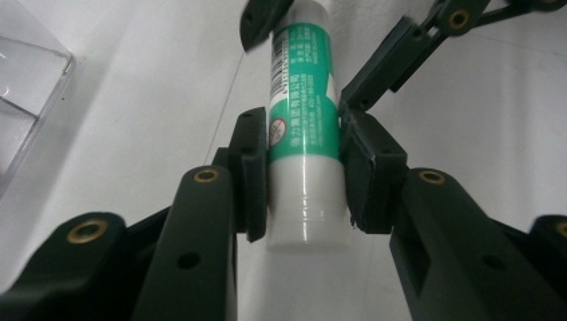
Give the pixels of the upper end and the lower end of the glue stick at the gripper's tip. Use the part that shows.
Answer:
(301, 0) and (306, 252)
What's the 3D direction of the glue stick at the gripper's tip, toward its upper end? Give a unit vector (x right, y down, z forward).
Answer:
x=0.01, y=-0.92, z=0.38
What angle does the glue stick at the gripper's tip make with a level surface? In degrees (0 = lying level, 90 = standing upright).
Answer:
6 deg
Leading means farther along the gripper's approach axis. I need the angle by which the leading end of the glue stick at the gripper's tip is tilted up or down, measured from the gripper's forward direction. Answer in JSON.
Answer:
{"direction": "up", "degrees": 50}
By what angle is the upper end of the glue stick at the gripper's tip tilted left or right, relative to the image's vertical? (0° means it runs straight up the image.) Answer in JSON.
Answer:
{"direction": "left", "degrees": 1}
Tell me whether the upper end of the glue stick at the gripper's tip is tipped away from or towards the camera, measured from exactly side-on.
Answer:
away
